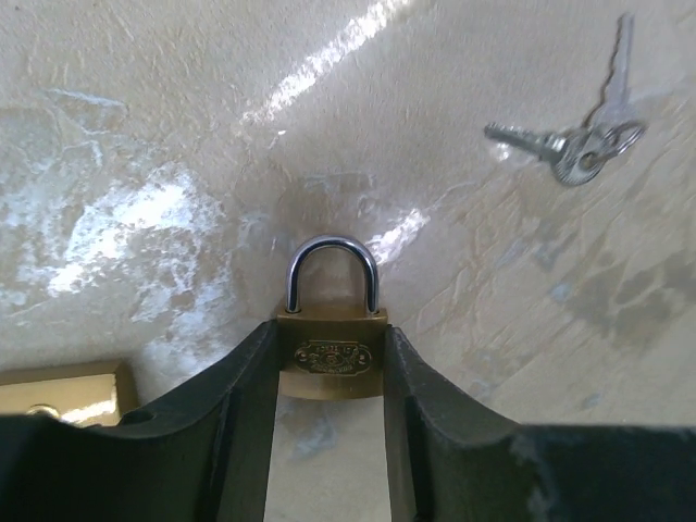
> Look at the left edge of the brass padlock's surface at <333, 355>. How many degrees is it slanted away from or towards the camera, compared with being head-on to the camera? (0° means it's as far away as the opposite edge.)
Away by 3 degrees.
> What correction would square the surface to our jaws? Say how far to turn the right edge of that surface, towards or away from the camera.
0 degrees.
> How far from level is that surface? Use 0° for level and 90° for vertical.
8 degrees.
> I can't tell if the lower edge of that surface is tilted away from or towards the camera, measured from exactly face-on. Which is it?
Away.
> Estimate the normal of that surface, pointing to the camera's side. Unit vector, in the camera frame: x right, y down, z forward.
x=-0.01, y=0.19, z=-0.98
